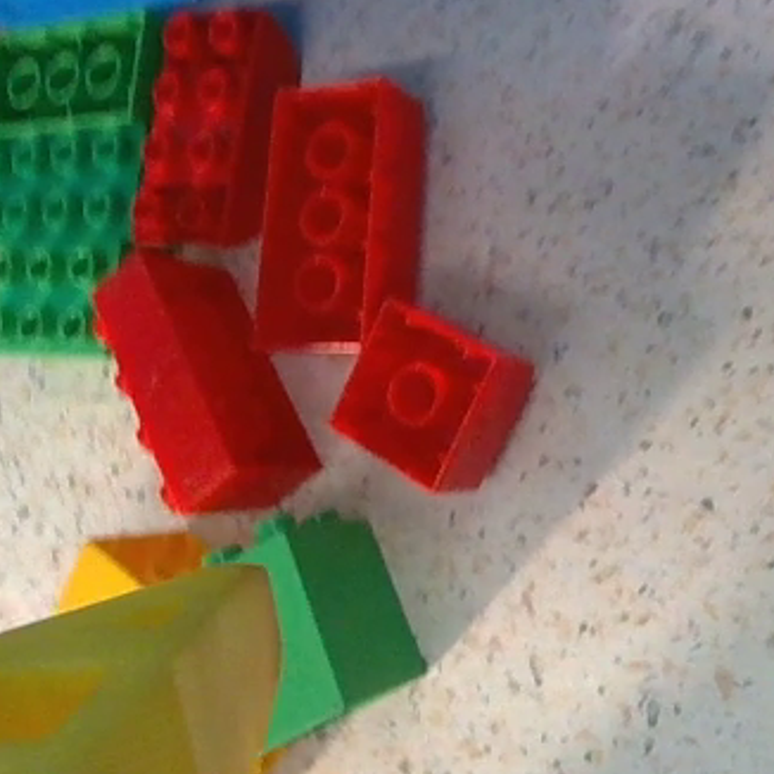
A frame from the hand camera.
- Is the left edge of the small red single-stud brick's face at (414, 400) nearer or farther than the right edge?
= farther
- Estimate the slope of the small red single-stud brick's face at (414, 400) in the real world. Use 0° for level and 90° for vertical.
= 5°
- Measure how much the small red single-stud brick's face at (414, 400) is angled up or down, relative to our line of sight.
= 5° up
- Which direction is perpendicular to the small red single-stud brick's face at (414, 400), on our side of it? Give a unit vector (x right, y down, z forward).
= x=-0.48, y=-0.09, z=-0.87
